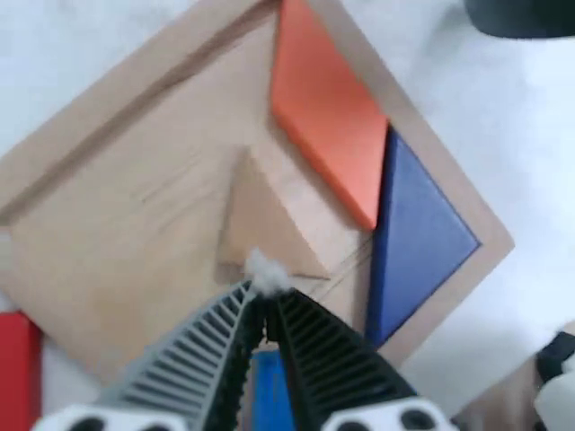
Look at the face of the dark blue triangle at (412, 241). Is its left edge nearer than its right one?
Yep
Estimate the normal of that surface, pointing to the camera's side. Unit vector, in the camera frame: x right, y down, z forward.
x=0.21, y=0.02, z=-0.98
